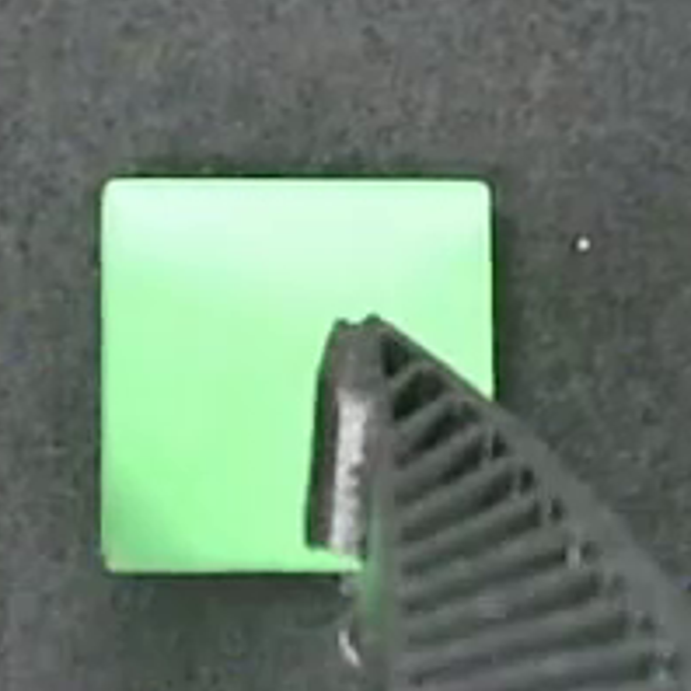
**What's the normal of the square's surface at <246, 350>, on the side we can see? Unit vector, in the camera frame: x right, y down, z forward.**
[0.19, 0.02, -0.98]

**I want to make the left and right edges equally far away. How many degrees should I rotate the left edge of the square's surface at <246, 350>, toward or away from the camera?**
turn it 7° away from the camera

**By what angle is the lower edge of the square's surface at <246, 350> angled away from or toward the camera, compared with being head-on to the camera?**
1° away

